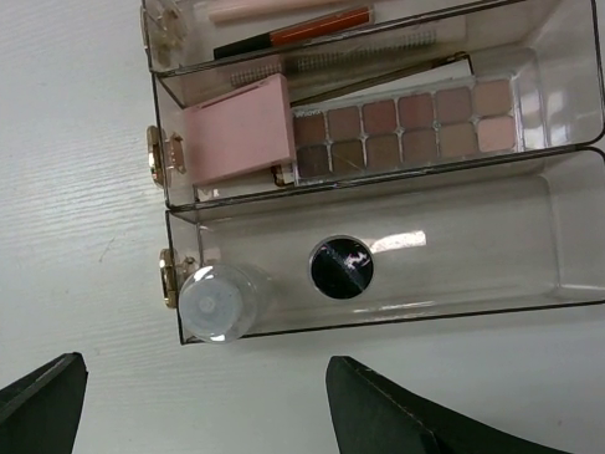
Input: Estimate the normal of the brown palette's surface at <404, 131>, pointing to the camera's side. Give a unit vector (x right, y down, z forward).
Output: [-0.02, -0.11, -0.99]
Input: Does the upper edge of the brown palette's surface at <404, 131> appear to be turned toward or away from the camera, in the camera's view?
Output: Away
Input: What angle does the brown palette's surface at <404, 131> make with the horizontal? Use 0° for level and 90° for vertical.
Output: 1°
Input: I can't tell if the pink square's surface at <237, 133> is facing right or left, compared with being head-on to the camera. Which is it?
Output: Left
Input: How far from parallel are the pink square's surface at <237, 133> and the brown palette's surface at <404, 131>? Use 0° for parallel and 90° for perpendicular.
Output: 19°
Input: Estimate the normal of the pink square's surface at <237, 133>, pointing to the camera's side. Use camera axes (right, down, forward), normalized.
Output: [-0.33, -0.04, -0.94]
